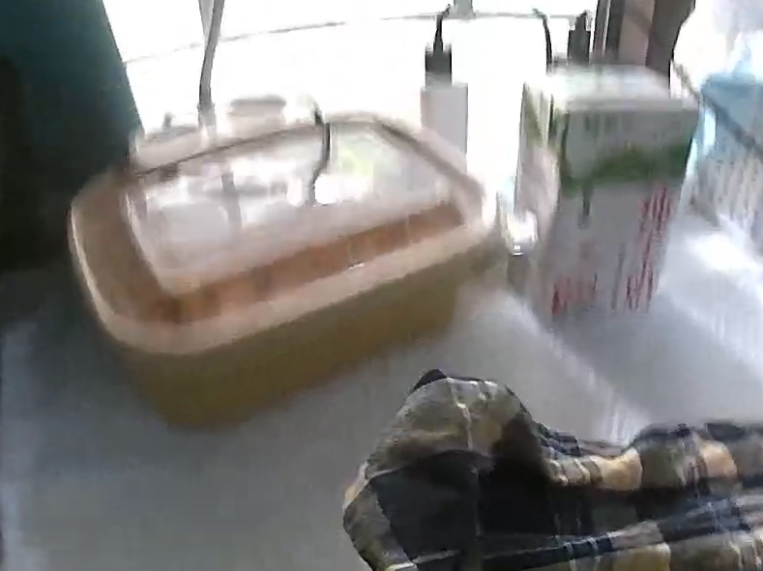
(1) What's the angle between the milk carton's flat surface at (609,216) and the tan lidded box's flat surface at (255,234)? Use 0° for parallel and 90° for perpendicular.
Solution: 81 degrees
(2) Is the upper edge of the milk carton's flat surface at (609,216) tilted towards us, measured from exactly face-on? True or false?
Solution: true
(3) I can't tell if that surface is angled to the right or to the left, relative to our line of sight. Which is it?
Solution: right
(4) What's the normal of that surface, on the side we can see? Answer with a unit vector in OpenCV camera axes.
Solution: x=0.12, y=0.62, z=-0.78
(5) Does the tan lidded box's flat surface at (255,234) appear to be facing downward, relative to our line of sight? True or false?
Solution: false
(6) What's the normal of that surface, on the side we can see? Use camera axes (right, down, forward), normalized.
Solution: x=0.11, y=-0.69, z=-0.72
